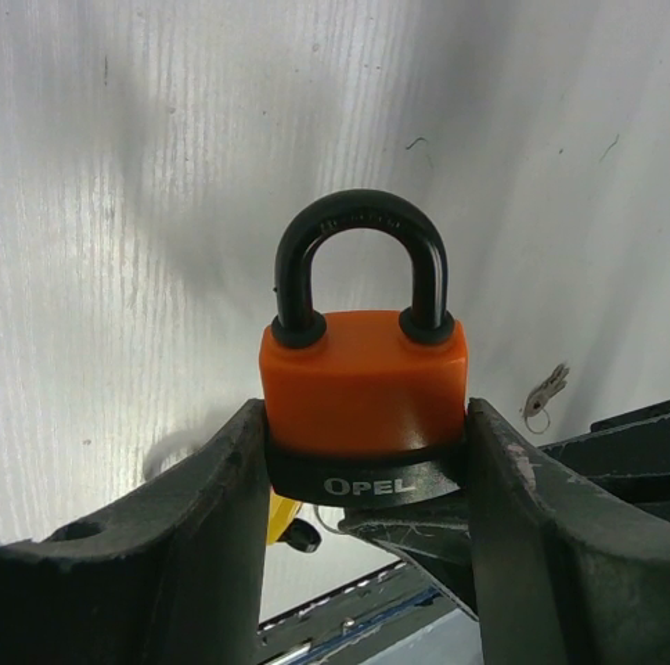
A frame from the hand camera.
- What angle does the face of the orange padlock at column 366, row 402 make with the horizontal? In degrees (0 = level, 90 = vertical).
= 33°
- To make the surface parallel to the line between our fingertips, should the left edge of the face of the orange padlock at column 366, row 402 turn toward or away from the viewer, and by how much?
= turn it away from the viewer by 1°
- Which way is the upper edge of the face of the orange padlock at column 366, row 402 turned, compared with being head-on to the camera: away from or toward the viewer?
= toward the viewer
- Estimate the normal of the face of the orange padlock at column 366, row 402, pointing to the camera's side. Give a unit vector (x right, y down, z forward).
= (-0.04, 0.46, -0.89)
